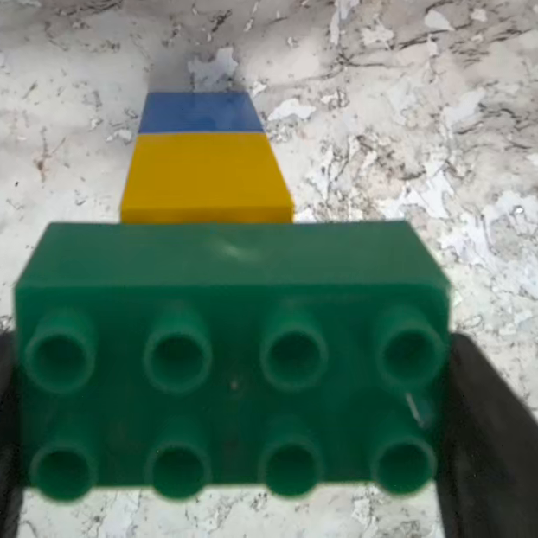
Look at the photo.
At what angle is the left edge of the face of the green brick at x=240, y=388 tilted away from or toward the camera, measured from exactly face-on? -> 2 deg toward
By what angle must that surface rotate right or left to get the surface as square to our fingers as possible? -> 0 deg
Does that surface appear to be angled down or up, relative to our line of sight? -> down
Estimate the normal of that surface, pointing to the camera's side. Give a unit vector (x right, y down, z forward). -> [0.08, 0.47, -0.88]
